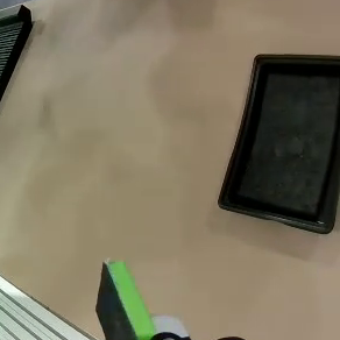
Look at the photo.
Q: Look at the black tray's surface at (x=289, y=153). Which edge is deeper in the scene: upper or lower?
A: Upper
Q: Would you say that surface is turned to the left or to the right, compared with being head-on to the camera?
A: Left
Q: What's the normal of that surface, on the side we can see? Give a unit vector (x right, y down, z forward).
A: [-0.47, -0.36, -0.81]
